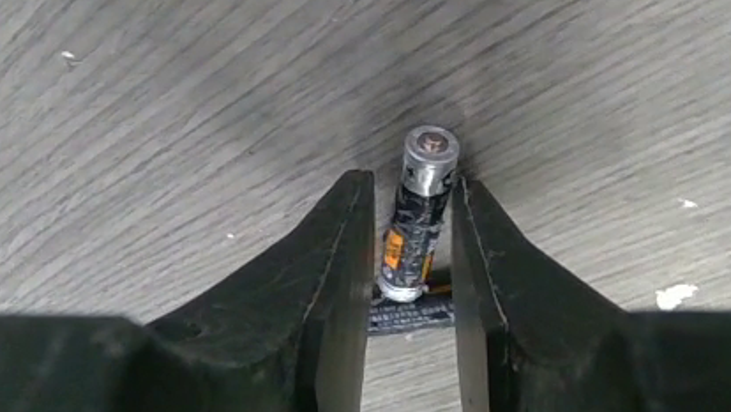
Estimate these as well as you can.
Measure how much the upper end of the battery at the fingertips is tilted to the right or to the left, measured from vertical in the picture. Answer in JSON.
{"direction": "right", "degrees": 13}
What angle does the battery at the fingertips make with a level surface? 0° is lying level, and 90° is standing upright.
4°
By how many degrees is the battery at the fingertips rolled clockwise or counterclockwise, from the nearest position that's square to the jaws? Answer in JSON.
{"direction": "CW", "degrees": 10}
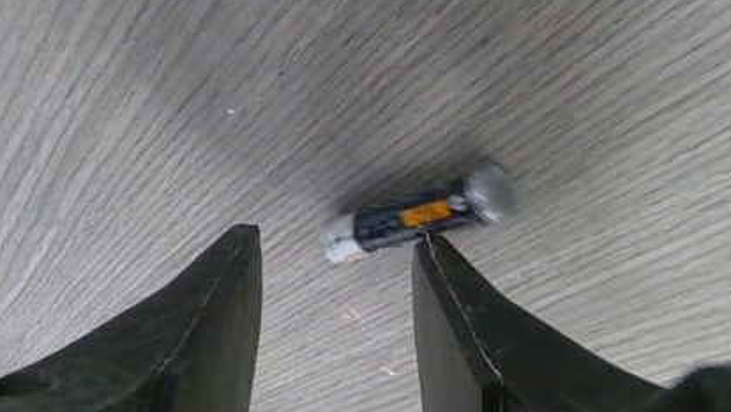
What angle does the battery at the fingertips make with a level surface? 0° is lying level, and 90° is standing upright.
0°
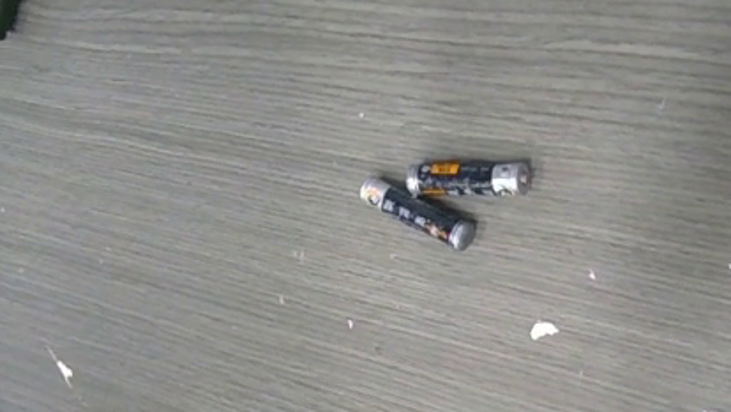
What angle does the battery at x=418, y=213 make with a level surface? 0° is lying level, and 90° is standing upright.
2°
